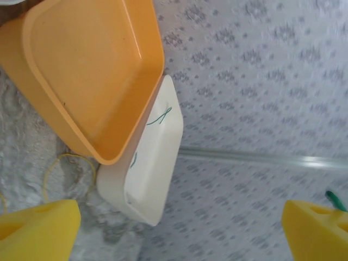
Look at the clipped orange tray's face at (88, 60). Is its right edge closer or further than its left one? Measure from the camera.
Further
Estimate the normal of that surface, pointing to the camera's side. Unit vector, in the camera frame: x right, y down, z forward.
[0.95, 0.07, -0.31]
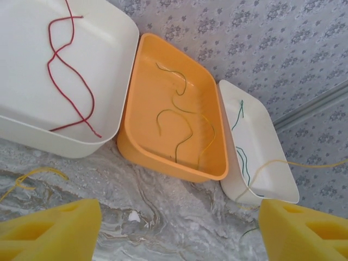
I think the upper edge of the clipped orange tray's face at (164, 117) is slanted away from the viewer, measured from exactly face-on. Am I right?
Yep
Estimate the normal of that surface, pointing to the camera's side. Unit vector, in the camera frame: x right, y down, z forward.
[0.59, -0.46, -0.66]
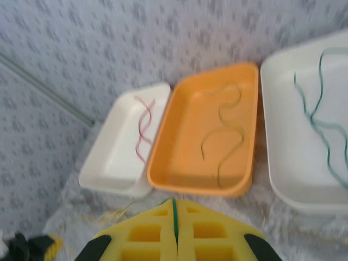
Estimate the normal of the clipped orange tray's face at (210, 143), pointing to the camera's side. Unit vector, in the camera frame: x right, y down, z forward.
[-0.50, -0.53, -0.68]
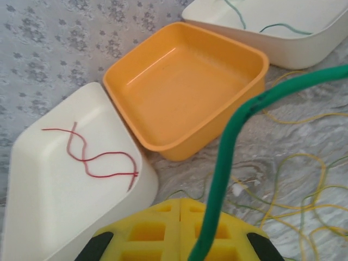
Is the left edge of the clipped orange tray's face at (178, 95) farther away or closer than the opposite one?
Farther away
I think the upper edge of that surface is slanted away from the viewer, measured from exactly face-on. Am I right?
Yep
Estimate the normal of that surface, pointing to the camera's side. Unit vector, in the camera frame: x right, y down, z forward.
[-0.39, -0.57, -0.72]
